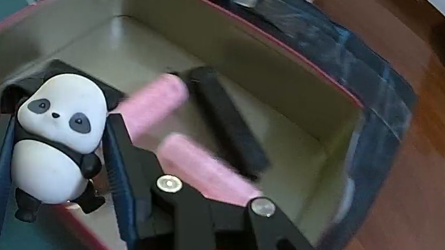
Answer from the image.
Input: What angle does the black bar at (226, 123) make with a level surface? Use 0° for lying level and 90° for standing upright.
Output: 1 degree
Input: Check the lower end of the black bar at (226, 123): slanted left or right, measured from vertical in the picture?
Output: right
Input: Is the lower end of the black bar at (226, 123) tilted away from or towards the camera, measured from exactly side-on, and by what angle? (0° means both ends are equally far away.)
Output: 22 degrees towards
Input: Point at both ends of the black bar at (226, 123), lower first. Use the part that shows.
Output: (258, 179) and (191, 67)
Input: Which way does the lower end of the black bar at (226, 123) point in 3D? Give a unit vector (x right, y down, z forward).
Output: x=0.49, y=0.79, z=-0.37
